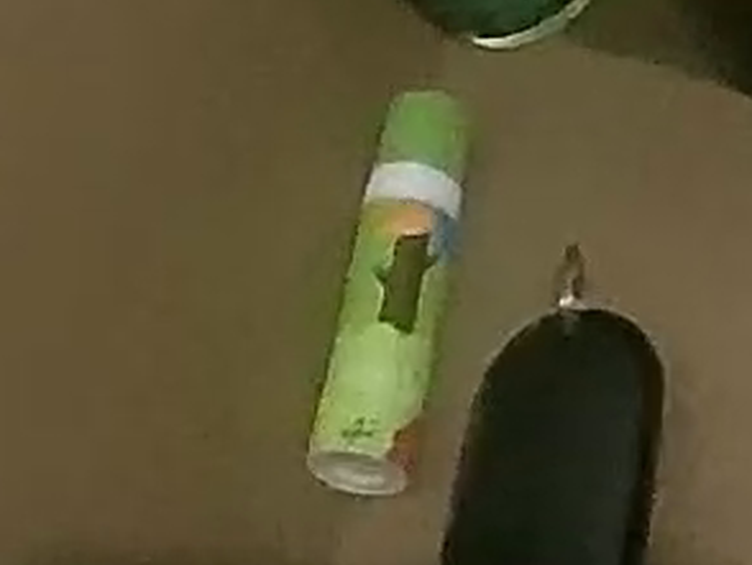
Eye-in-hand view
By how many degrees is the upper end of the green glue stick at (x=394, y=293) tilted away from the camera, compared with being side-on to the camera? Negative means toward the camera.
28

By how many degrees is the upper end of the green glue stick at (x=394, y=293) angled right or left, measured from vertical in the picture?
11 degrees right

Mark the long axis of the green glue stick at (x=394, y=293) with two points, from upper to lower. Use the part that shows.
(x=430, y=90) and (x=355, y=495)

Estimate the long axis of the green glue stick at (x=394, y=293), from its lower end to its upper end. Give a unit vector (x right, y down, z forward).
[0.17, -0.87, 0.46]

